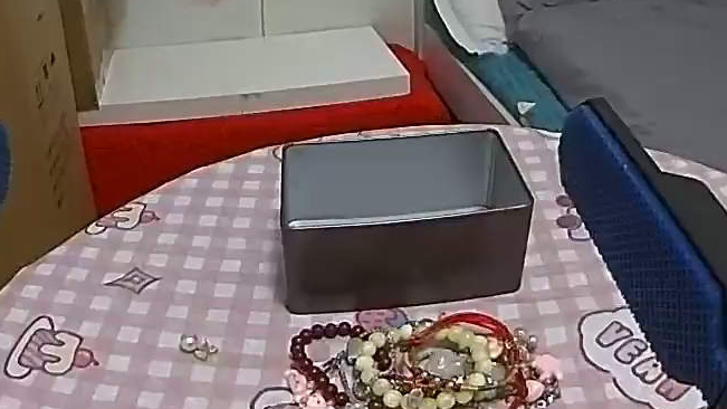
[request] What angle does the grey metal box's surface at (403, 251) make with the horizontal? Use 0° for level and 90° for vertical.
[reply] 89°.
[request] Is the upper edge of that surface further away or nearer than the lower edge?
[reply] Nearer.
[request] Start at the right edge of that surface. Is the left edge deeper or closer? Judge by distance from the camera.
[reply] Closer.
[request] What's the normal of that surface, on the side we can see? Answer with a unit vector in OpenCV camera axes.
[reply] x=0.10, y=0.58, z=-0.81
